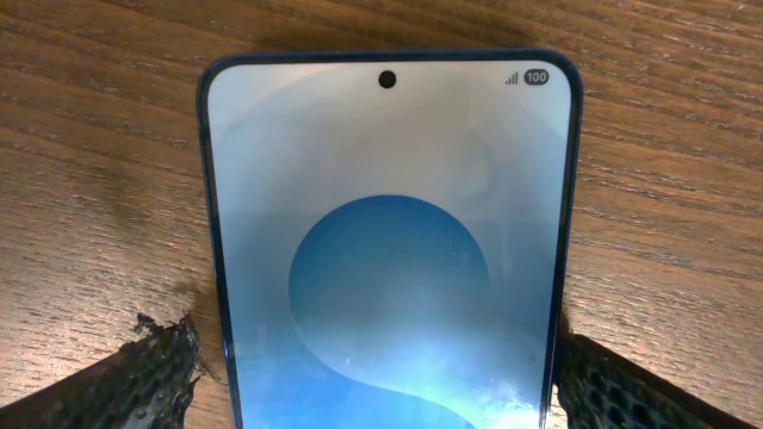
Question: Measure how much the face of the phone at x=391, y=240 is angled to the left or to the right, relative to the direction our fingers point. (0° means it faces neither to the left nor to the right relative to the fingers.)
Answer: 0°

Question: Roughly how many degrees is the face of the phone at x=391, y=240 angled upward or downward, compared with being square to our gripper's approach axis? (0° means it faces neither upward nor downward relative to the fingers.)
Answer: up by 12°

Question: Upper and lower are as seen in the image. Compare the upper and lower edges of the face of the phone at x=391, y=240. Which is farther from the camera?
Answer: lower

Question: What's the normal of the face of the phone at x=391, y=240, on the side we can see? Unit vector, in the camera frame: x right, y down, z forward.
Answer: [-0.01, 0.25, -0.97]

